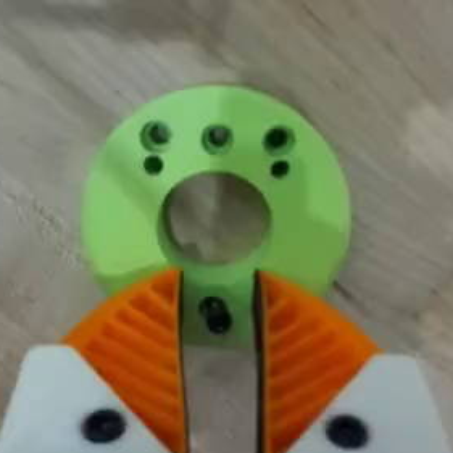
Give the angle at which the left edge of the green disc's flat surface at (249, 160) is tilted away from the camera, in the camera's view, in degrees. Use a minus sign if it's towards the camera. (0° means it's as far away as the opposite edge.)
-3
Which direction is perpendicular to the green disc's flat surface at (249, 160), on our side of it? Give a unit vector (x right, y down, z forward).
[0.01, 0.21, -0.98]
